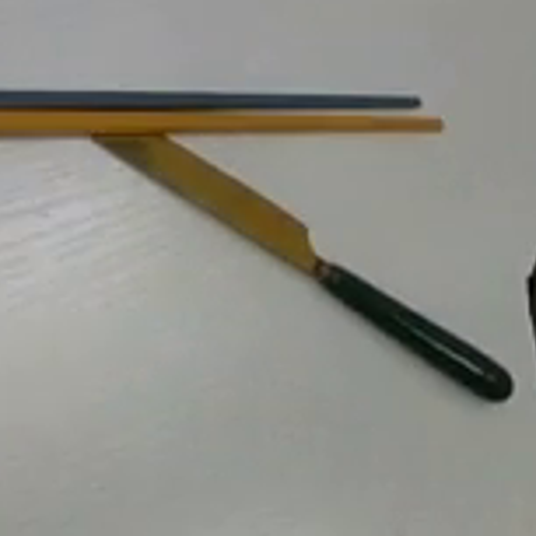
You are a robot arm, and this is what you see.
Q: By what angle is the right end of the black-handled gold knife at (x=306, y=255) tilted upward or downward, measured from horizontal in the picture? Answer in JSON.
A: {"direction": "down", "degrees": 35}
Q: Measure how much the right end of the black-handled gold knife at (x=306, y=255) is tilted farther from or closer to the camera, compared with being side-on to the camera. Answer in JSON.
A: {"direction": "farther", "degrees": 16}
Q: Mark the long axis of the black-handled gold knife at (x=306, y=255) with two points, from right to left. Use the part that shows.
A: (x=506, y=396) and (x=112, y=119)
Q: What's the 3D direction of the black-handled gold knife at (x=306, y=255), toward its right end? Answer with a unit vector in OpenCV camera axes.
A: (0.80, 0.55, 0.25)
